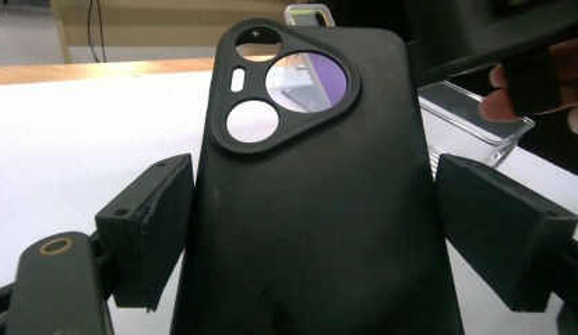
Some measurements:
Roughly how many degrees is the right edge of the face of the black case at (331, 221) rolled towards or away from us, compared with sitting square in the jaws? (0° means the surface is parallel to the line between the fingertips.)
1° towards us
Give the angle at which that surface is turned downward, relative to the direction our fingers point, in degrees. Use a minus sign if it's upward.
-36
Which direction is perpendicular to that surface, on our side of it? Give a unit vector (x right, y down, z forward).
(0.00, -0.30, -0.95)
